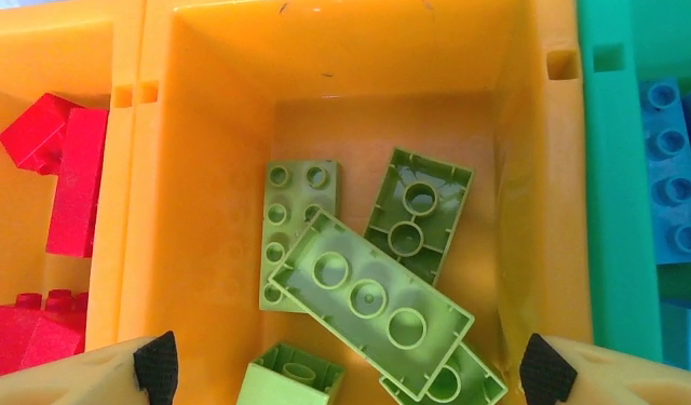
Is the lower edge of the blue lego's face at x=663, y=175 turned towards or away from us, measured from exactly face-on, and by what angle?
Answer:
Towards by 7 deg.
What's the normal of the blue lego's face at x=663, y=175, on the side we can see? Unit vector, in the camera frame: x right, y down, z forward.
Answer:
(-0.25, -0.06, -0.97)
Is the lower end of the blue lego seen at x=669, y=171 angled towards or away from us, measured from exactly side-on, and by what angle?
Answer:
Towards by 5 deg.
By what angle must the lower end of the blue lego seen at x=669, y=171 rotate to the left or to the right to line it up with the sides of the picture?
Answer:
Turn it left by 5 deg.
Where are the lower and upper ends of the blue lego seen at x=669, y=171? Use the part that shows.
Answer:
x=676, y=264 and x=661, y=78
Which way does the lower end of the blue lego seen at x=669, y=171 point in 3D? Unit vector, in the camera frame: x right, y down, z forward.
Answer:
(0.03, 1.00, -0.06)
